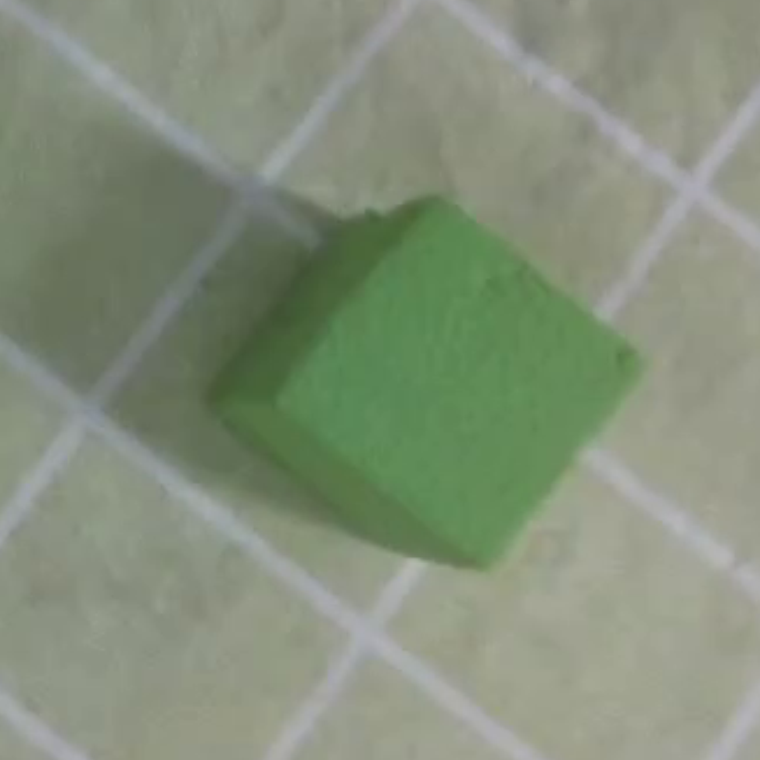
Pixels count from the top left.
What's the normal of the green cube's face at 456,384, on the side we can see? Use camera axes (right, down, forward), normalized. [0.32, -0.04, -0.95]
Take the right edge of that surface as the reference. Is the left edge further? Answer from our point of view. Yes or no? No
